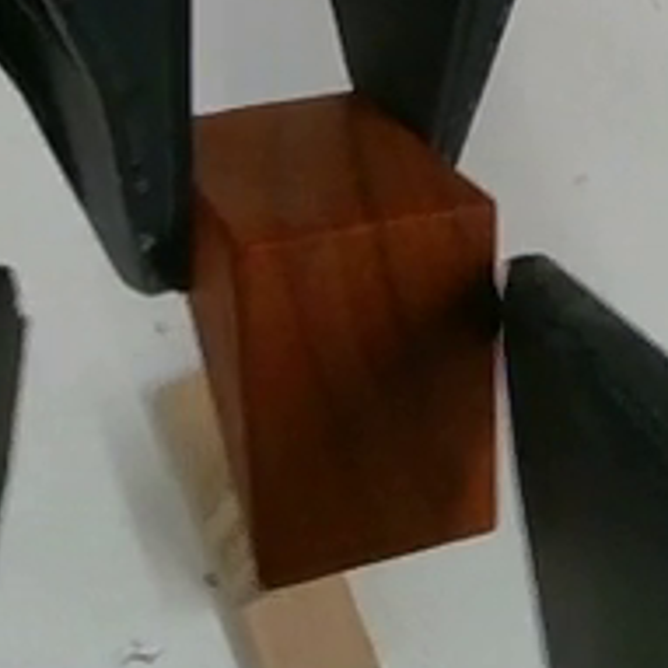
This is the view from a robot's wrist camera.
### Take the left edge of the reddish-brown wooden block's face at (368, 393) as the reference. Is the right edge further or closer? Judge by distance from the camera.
Further

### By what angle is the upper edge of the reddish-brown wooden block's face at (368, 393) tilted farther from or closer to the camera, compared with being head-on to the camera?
Closer by 27 degrees

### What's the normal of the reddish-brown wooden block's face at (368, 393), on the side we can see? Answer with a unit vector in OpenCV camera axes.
x=0.29, y=0.40, z=-0.87

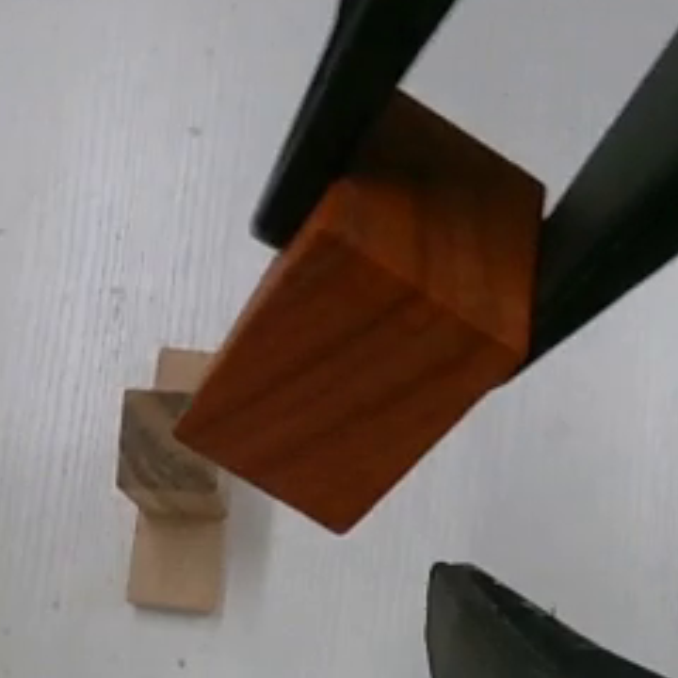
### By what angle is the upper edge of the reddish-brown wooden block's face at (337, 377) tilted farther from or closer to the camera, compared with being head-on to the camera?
Closer by 35 degrees

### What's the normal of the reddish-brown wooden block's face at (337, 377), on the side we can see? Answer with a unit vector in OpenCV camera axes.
x=-0.19, y=0.54, z=-0.82

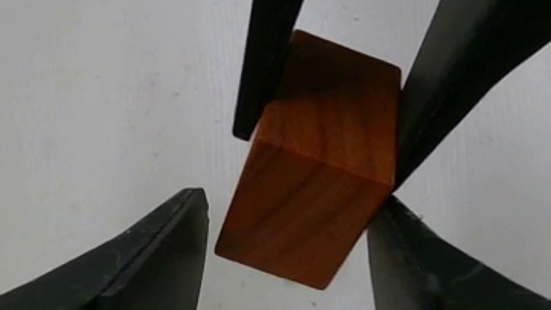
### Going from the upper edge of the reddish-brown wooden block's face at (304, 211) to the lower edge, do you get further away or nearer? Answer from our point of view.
Further away

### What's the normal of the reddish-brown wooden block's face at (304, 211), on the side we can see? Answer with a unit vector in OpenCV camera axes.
x=-0.22, y=0.65, z=-0.73

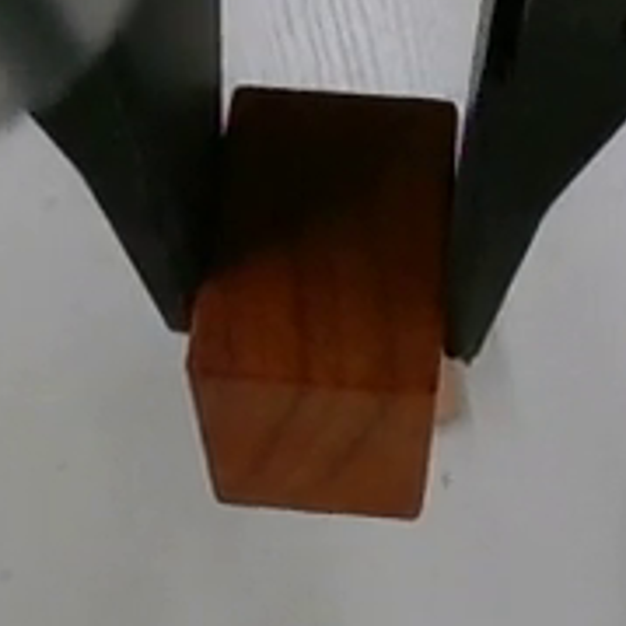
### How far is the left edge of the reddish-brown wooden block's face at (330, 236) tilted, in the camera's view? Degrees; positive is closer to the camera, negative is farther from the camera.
-2

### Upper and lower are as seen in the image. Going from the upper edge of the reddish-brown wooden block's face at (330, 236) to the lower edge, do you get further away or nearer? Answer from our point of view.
Nearer

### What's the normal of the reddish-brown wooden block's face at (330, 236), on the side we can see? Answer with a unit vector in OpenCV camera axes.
x=-0.05, y=-0.43, z=-0.90

